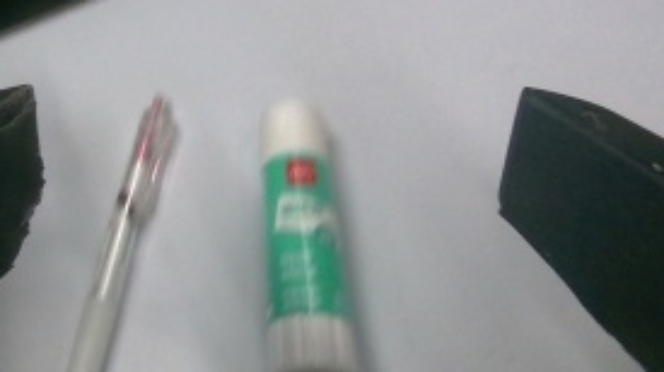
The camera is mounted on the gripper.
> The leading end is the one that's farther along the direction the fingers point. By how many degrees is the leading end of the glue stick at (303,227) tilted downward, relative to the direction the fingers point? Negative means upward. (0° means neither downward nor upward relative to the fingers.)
-29
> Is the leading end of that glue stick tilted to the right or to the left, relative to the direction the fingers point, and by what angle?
1° right
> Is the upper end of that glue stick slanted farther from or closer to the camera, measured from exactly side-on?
farther
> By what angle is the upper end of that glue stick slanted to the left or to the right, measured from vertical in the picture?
6° left
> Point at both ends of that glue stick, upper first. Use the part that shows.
(290,100) and (318,371)
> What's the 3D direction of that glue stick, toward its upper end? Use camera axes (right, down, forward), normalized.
[-0.11, -0.85, 0.52]
